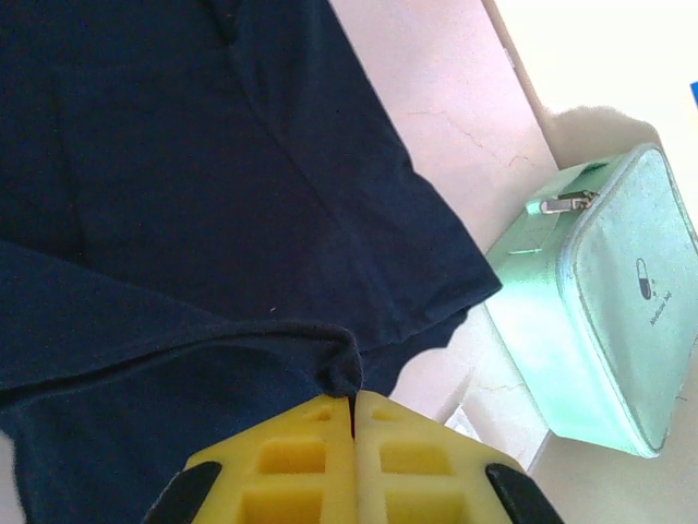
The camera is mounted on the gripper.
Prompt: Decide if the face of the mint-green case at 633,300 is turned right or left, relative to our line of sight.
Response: Right

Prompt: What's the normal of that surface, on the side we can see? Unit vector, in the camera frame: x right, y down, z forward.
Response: [0.56, -0.11, -0.82]

